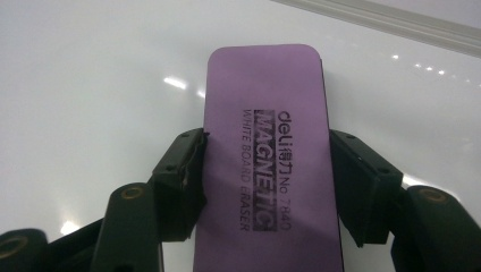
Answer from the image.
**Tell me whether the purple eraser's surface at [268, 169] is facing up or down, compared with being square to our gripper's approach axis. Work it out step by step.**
Normal (right, down, forward): [-0.09, -0.25, -0.96]
Fingers: [-0.01, -0.31, 0.95]
Result: Up.

